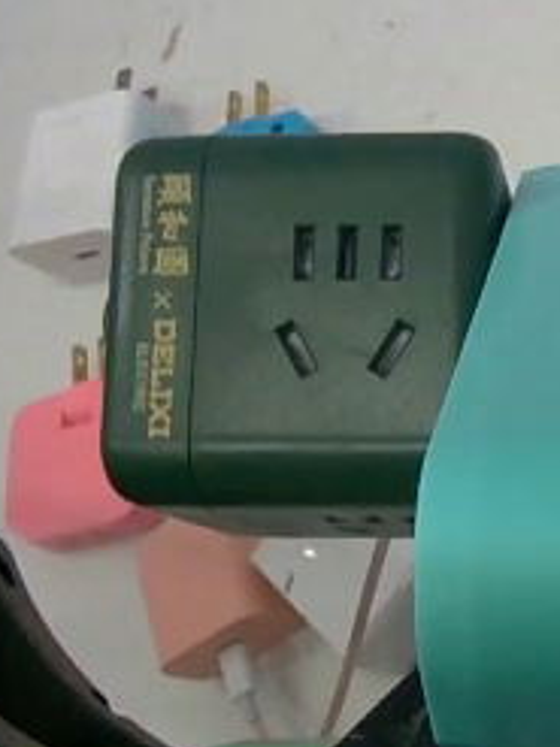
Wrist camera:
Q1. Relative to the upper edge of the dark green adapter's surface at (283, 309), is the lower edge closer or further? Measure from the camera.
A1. closer

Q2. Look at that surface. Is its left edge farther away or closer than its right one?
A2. farther away

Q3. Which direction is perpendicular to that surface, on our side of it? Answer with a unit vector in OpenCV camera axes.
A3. (-0.27, -0.26, -0.93)

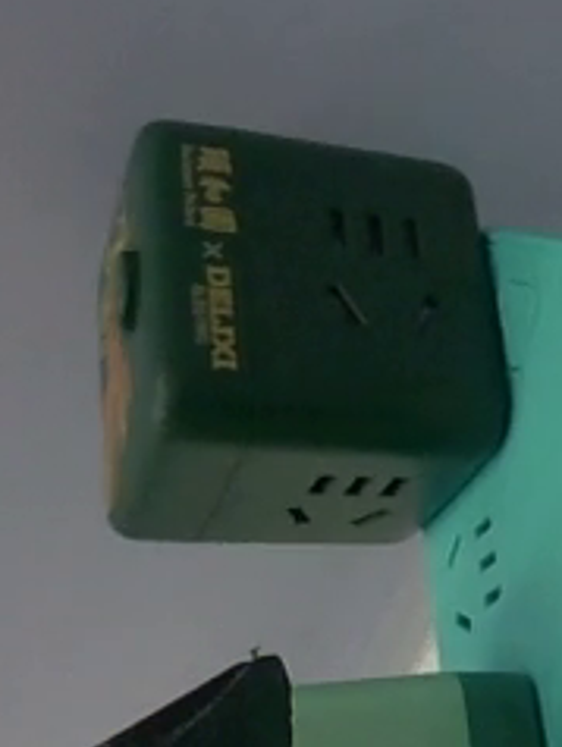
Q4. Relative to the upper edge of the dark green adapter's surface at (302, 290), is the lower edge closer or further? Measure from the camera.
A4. closer

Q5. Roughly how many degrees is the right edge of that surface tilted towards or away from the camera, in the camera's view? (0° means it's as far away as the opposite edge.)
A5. 9° away

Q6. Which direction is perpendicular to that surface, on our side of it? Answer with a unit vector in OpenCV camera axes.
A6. (0.11, -0.40, -0.91)

